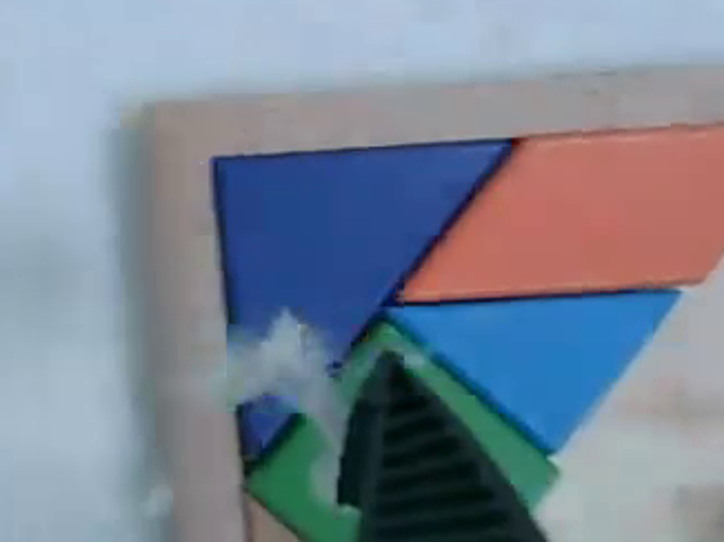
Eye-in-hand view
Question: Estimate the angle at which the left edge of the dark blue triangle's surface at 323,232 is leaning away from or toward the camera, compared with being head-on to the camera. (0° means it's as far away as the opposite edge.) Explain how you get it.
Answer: Normal (right, down, forward): [0.27, -0.03, -0.96]
Result: toward by 14 deg

